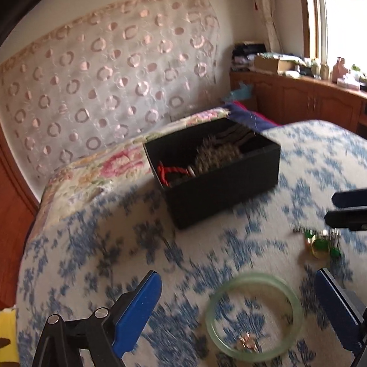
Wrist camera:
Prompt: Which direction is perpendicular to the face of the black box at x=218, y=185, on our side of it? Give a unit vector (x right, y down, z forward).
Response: (0.33, 0.49, -0.81)

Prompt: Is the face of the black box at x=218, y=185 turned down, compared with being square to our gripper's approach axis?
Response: yes

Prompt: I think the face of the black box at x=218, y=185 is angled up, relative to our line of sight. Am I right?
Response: no

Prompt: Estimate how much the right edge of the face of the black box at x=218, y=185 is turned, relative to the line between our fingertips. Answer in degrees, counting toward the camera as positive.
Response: -31

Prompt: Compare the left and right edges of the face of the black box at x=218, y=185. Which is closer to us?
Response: left

